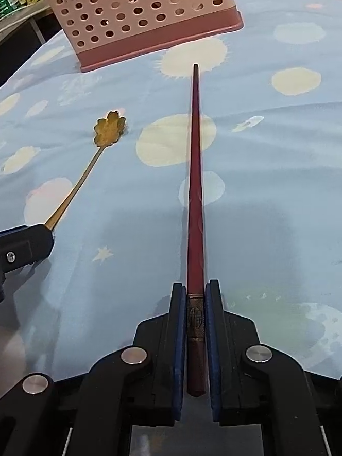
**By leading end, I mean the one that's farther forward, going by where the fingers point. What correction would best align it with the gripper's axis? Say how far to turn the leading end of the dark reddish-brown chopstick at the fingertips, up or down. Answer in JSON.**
{"turn": "down", "degrees": 35}

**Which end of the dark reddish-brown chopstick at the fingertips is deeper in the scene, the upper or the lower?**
Upper

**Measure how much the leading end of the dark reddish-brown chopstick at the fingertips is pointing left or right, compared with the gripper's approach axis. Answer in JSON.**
{"direction": "none", "degrees": 0}

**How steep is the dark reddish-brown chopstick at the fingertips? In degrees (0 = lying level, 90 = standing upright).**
4 degrees

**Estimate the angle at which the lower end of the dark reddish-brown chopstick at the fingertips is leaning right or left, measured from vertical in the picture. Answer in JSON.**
{"direction": "none", "degrees": 0}

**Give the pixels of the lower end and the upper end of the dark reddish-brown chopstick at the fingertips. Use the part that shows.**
[196, 396] and [195, 64]

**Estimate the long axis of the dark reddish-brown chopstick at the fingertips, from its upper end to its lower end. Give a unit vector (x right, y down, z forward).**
(-0.05, 0.79, -0.61)

